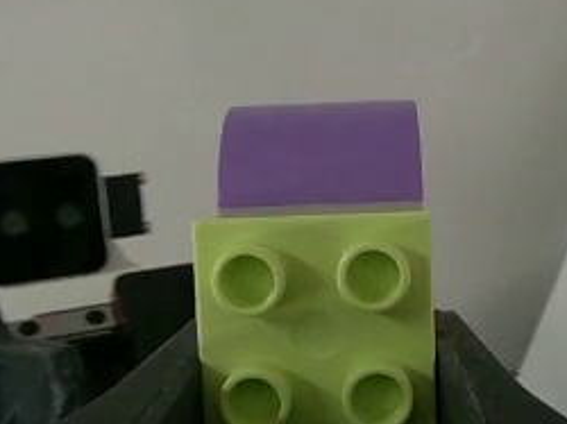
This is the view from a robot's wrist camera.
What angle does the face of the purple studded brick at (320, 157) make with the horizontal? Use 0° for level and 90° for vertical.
71 degrees
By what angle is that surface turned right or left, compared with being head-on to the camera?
6 degrees left
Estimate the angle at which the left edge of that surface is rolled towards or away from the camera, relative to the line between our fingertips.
2 degrees away
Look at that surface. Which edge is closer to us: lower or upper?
Lower
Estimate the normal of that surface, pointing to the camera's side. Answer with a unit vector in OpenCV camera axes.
x=-0.12, y=-0.53, z=-0.84
